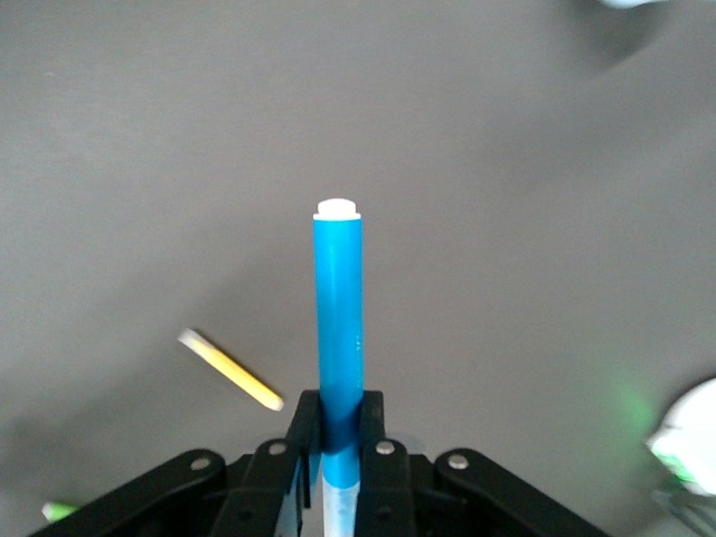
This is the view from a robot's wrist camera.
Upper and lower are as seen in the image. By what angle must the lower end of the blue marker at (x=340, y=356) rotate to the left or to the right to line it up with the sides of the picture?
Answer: turn it 1 degree left
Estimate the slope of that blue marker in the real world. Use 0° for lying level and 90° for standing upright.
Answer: 12 degrees
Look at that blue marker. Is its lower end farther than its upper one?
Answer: yes
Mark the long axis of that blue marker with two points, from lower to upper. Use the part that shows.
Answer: (x=342, y=536) and (x=338, y=199)
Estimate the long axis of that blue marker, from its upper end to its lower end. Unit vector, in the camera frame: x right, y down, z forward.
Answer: (0.00, 0.97, 0.24)
